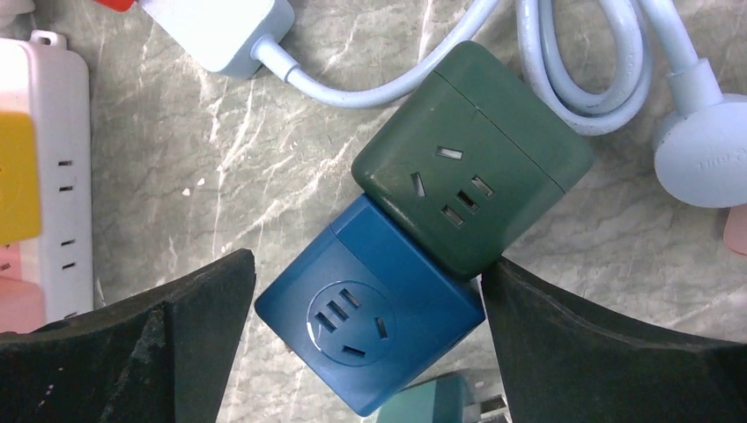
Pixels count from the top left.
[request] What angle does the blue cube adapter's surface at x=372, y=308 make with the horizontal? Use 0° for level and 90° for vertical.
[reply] 3°
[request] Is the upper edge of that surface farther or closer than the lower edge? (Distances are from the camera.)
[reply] Closer
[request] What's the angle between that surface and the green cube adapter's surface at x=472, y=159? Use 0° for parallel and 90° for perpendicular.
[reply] 0°
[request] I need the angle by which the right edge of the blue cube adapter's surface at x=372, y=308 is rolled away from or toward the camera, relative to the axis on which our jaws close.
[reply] Toward the camera by 8°
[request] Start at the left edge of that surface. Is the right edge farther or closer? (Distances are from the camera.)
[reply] Closer
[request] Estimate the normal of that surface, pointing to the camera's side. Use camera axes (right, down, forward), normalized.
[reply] (-0.15, 0.16, -0.98)
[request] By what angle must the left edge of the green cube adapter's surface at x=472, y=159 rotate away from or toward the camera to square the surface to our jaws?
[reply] Turn it toward the camera by 8°
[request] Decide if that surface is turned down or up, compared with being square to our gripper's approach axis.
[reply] Up
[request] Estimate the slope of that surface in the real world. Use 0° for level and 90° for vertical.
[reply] 3°
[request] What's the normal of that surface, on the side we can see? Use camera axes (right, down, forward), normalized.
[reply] (-0.16, 0.15, -0.98)
